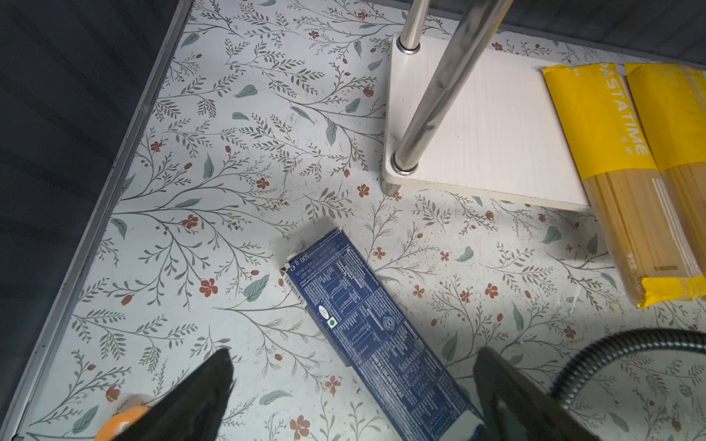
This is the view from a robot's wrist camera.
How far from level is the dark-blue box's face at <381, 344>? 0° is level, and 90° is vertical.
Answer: 1 deg.
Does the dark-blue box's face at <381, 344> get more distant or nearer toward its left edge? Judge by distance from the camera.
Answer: Nearer.
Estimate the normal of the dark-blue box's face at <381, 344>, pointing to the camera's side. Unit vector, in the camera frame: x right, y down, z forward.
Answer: (0.10, -0.31, -0.95)
